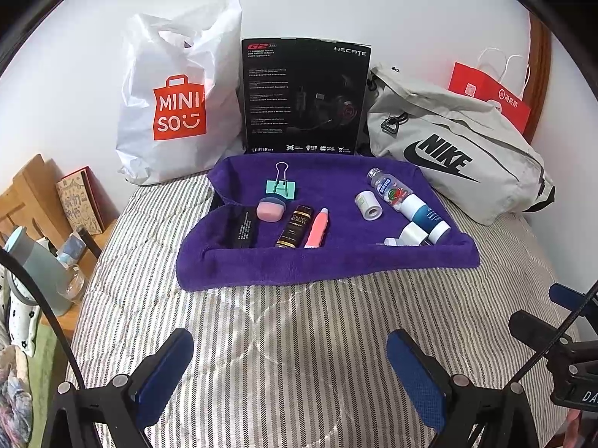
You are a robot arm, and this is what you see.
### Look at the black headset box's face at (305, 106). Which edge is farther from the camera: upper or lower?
the lower edge

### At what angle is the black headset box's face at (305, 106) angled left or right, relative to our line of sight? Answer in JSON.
{"direction": "right", "degrees": 7}

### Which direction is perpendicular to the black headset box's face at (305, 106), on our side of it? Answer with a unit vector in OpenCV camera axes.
x=0.08, y=0.68, z=-0.73

